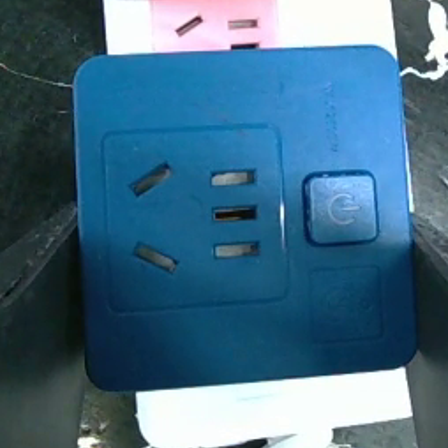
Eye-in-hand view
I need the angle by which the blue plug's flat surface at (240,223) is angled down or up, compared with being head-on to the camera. 4° down
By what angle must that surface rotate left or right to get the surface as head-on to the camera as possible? Turn it 2° left
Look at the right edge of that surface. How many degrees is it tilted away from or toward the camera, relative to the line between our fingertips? 4° away
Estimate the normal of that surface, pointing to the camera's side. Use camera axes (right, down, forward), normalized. [0.02, 0.06, -1.00]
